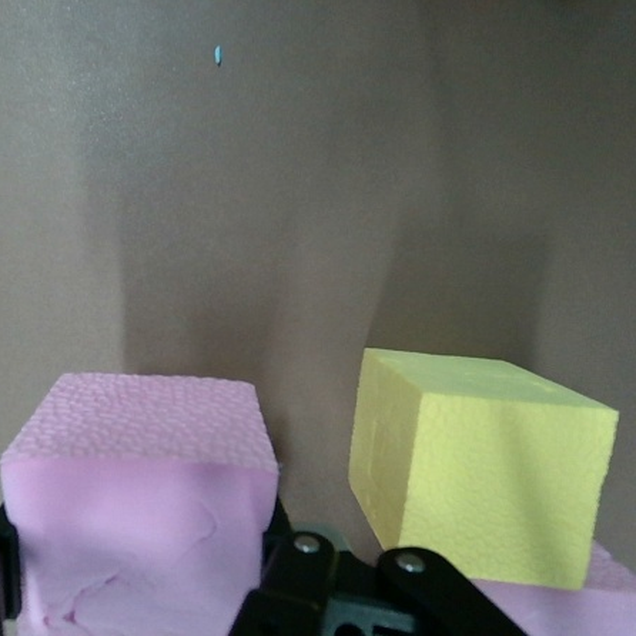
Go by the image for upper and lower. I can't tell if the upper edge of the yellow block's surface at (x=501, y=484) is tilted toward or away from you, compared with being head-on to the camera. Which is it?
toward
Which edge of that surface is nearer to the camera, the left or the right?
left
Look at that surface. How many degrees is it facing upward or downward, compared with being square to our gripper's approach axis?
down by 2°
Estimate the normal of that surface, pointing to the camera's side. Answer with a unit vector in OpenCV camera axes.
x=0.17, y=0.16, z=-0.97
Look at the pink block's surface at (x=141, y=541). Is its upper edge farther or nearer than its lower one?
nearer
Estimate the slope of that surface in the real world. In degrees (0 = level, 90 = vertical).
4°
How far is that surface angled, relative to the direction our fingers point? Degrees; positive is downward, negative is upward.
7
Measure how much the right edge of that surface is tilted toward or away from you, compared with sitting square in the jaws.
toward by 1°
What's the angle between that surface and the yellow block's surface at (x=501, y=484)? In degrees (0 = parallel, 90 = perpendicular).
5°
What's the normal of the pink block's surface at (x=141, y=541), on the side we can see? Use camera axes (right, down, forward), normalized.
x=0.21, y=0.24, z=-0.95
